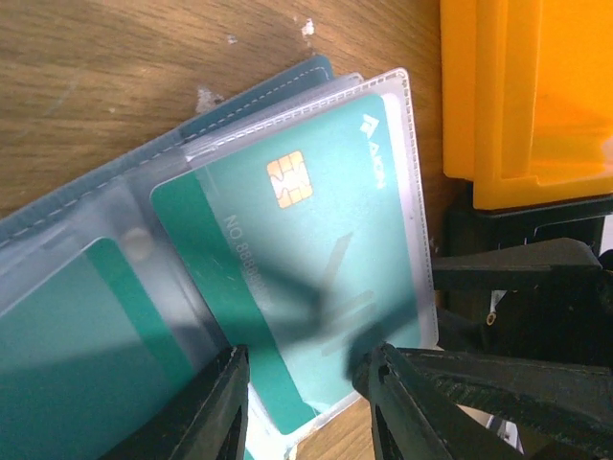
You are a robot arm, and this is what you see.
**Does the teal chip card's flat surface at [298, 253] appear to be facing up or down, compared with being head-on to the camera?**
Down.

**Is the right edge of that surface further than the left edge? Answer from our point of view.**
Yes.

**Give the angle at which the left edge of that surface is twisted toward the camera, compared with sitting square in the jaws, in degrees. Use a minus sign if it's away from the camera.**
28

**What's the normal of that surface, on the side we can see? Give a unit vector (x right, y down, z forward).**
[0.47, 0.34, -0.81]

